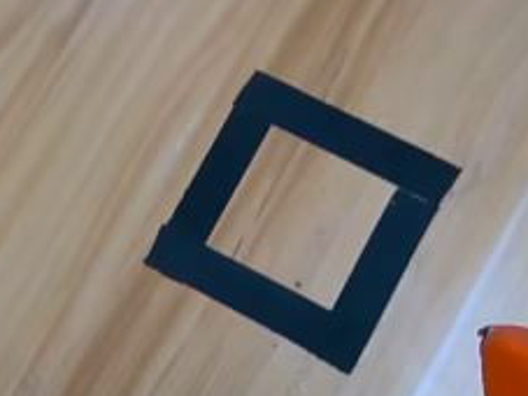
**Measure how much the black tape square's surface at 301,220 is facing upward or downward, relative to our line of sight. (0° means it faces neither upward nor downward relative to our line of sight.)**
upward by 16 deg

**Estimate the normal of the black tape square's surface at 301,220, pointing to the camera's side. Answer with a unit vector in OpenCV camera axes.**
x=-0.07, y=-0.29, z=-0.95

